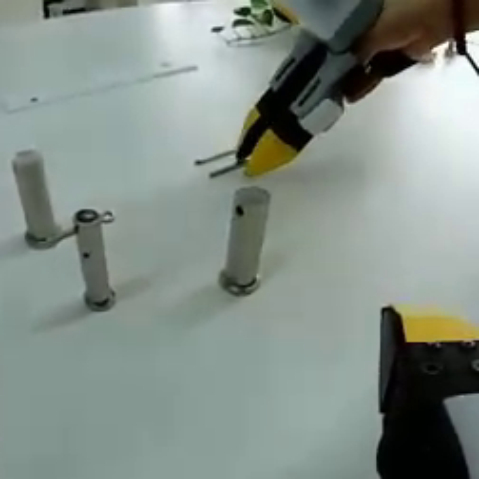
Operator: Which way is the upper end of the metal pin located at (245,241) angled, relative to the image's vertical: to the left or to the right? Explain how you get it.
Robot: Ends: upper (253,186); lower (236,295)
Result: Right.
